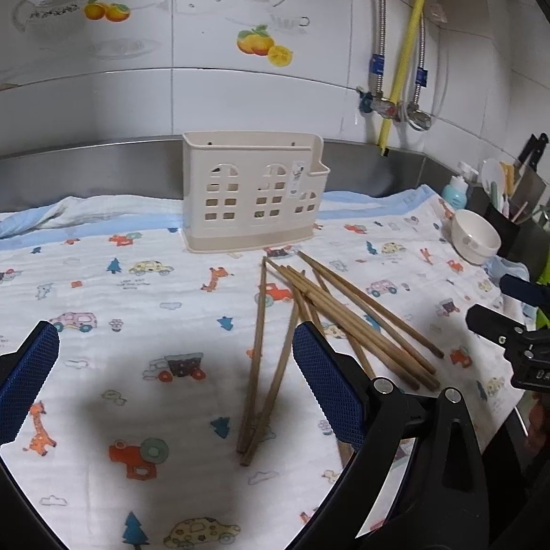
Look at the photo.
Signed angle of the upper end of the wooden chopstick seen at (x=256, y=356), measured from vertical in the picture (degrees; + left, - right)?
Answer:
-7
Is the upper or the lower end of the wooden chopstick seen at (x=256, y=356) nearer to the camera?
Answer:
the lower end
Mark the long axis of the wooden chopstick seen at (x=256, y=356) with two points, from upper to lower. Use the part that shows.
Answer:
(x=264, y=257) and (x=240, y=453)
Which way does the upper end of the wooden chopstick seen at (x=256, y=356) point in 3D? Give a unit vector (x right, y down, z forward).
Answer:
(0.00, -0.66, 0.76)
